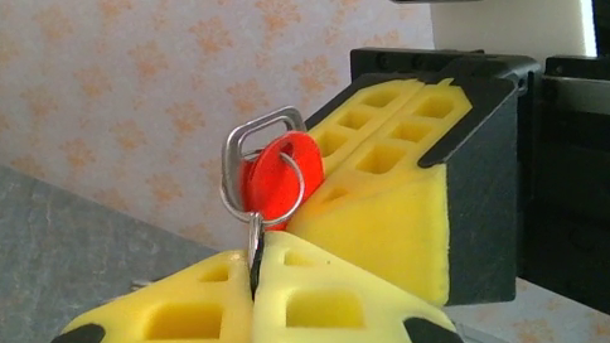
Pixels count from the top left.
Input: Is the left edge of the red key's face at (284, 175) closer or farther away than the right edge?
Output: Closer.
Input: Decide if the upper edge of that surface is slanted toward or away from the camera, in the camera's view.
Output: Toward.
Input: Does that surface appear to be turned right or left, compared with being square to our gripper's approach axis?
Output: Right.
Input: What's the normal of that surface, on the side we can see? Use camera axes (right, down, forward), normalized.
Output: (0.72, 0.20, -0.67)
